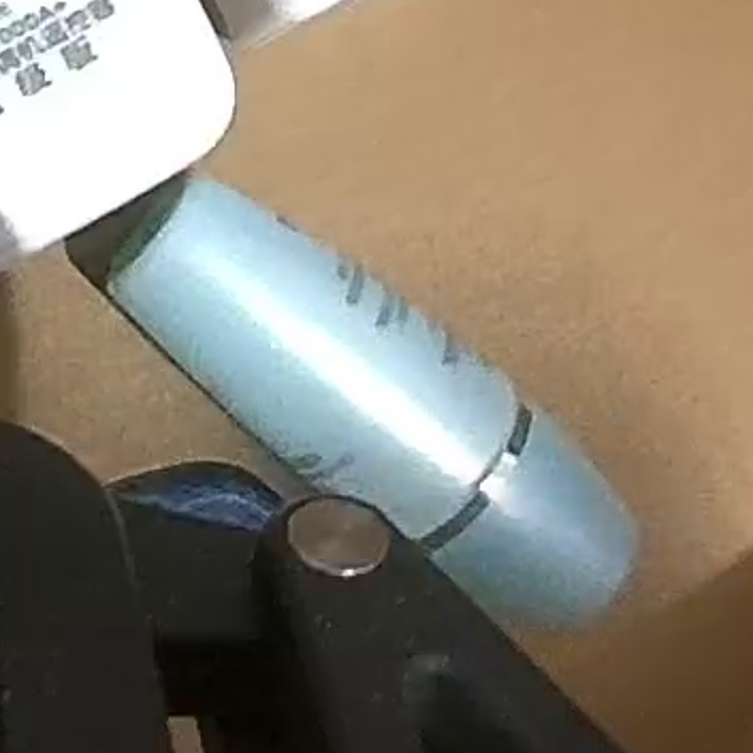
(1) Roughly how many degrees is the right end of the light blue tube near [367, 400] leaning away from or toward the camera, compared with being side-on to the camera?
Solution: 20 deg away from the camera
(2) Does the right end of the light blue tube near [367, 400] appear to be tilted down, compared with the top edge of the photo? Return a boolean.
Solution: True
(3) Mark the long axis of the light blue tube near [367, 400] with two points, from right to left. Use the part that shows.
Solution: [617, 597] and [108, 199]
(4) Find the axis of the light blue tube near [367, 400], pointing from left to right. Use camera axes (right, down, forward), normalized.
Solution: x=0.75, y=0.58, z=0.32
